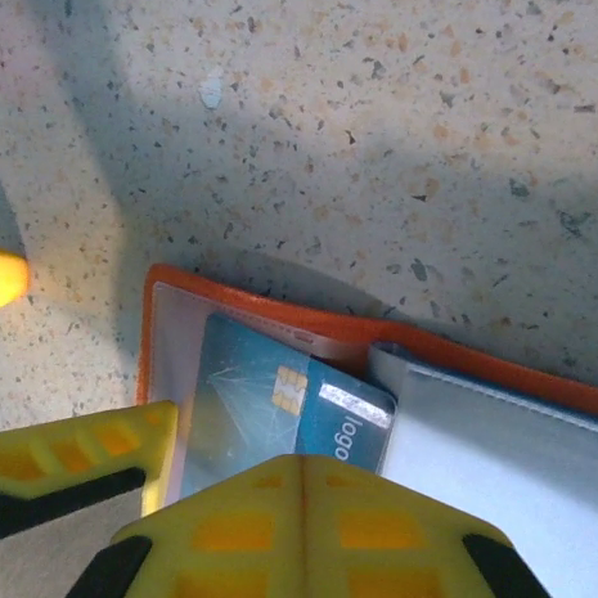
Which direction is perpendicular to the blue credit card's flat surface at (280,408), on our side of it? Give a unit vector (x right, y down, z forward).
x=-0.53, y=0.07, z=-0.84

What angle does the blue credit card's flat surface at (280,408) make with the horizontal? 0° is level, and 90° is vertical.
7 degrees

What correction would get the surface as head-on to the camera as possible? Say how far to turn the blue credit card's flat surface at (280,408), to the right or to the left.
turn it to the right by 35 degrees

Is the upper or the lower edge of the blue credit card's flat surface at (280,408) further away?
the lower edge

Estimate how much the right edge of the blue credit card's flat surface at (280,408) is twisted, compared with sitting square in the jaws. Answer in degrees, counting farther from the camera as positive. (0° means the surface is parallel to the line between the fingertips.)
-32

